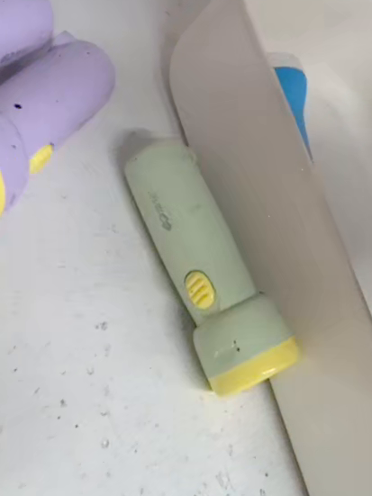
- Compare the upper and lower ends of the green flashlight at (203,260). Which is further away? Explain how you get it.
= Ends: lower (263,381); upper (147,146)
Axis, upper to lower (right, down, forward): [0.45, 0.87, -0.18]
Result: upper
